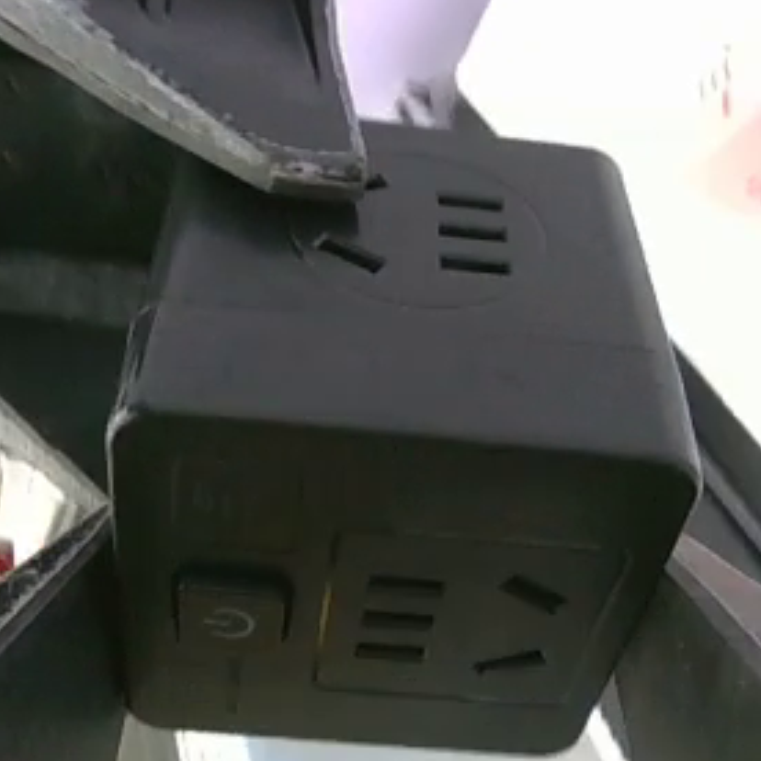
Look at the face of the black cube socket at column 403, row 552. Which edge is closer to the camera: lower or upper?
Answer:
Upper
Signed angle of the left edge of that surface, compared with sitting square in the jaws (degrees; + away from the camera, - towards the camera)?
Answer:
1
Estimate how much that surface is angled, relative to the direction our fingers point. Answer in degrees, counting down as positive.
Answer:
-7
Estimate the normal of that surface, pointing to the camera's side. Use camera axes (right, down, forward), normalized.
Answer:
(-0.02, 0.67, -0.74)
